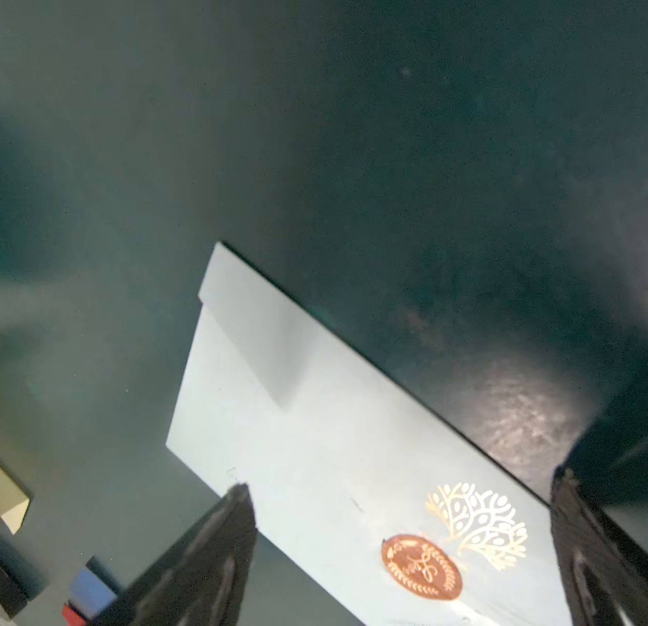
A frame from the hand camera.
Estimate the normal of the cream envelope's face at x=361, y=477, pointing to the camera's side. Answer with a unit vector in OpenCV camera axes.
x=-0.55, y=0.37, z=-0.75
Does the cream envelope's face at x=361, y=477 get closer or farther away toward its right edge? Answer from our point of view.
Closer.
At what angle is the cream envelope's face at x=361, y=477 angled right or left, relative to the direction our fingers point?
Left by 22°.
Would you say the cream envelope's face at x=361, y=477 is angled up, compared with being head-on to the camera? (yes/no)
No.
